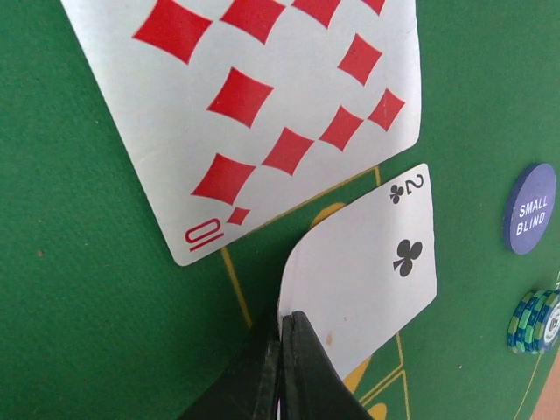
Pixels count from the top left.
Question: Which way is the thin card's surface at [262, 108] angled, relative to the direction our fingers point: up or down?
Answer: up

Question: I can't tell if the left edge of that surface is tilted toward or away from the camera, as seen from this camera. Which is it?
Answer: toward

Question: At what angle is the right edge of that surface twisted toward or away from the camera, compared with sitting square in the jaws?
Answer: 34° away

